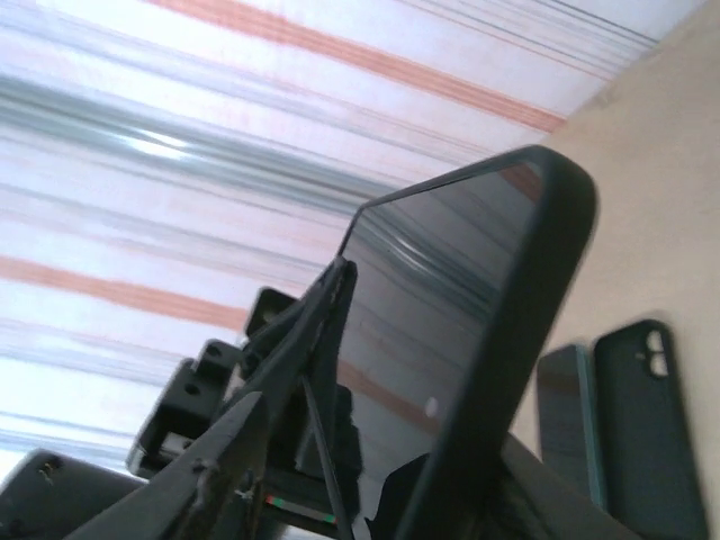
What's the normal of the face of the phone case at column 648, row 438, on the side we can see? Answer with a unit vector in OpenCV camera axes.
[-0.96, -0.23, -0.18]
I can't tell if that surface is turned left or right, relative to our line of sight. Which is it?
Left
